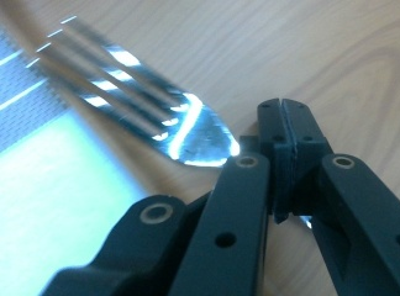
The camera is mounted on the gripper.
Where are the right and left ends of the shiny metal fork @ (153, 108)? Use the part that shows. (233, 160) and (46, 39)
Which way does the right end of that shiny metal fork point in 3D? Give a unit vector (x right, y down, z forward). x=0.84, y=0.55, z=-0.02
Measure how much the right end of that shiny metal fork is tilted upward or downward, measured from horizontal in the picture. 33 degrees down.
